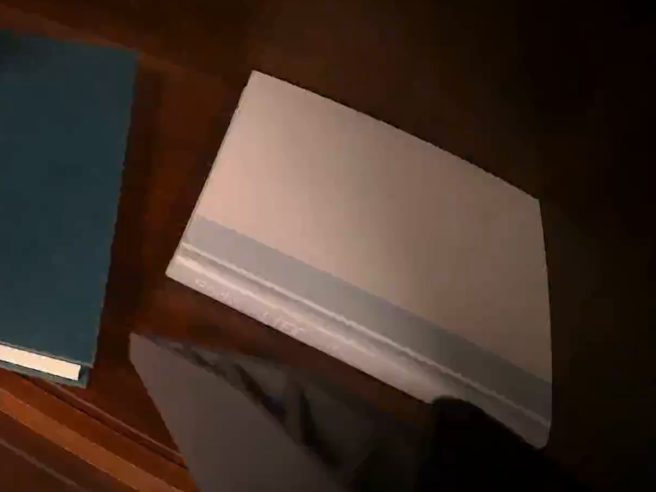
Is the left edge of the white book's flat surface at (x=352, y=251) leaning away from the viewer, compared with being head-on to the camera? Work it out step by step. Normal (right, down, forward): [0.46, -0.56, -0.69]
Result: no
